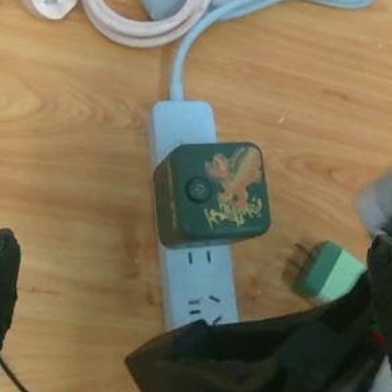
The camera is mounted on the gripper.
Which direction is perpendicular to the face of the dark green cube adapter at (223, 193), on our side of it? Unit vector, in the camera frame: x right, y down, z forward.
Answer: [0.28, -0.17, -0.94]
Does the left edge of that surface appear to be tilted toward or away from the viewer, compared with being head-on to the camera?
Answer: Toward
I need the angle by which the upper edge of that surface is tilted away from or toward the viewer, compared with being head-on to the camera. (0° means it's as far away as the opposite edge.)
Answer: 11° away
